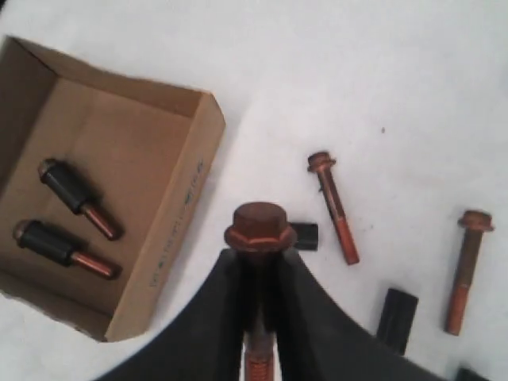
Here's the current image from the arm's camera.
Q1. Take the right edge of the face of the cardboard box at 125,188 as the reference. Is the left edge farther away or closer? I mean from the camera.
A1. farther away

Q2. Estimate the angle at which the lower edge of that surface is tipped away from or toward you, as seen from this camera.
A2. 14° toward

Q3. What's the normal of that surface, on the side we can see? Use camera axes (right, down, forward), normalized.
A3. [-0.09, -0.21, -0.97]

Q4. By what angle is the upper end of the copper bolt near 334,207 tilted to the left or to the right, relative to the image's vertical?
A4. 18° left

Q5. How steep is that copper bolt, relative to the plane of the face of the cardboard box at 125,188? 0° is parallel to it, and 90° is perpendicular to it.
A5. 0°

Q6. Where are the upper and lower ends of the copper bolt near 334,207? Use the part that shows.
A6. 316,152 and 354,264

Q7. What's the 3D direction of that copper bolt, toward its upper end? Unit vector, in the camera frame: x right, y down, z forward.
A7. [-0.26, -0.94, 0.22]

